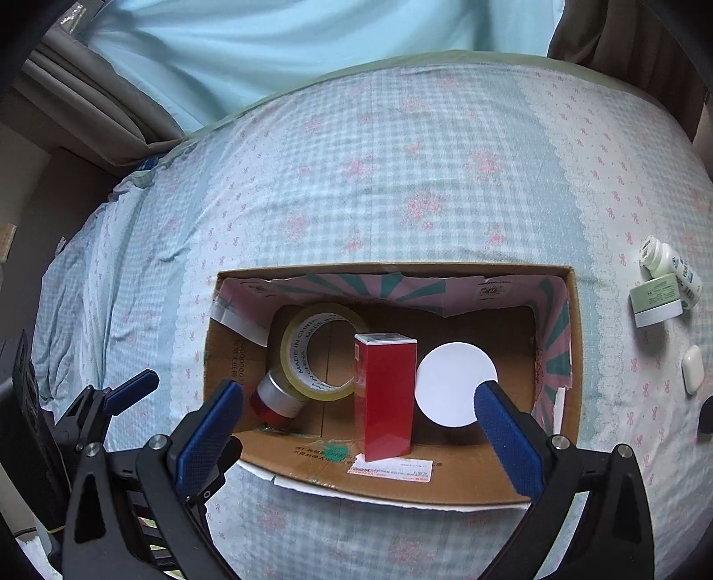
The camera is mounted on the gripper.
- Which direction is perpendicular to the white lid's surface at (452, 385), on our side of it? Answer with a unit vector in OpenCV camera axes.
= [-0.38, -0.27, -0.88]
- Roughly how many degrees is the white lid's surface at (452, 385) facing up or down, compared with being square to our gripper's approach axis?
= Up by 28 degrees.
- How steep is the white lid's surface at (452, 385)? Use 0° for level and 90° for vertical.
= 3 degrees.
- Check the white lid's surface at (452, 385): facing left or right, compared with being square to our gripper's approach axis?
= Left.
